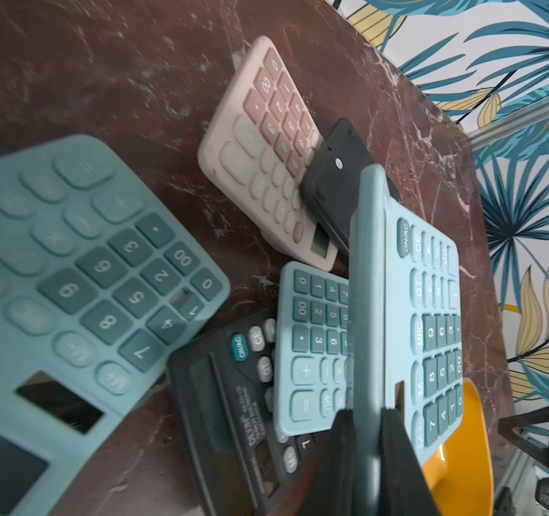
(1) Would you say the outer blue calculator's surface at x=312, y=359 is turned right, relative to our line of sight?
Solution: Yes
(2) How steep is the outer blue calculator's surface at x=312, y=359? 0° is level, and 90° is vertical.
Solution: 6 degrees
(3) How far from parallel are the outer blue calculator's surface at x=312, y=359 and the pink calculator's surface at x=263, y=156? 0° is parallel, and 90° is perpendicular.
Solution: 24 degrees
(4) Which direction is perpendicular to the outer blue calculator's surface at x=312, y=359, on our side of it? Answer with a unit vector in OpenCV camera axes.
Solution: x=0.53, y=-0.27, z=-0.80
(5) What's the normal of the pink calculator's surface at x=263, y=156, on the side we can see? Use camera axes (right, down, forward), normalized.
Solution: x=0.78, y=0.01, z=-0.62
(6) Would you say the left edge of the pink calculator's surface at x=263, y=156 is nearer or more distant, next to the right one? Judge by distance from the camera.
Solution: Nearer
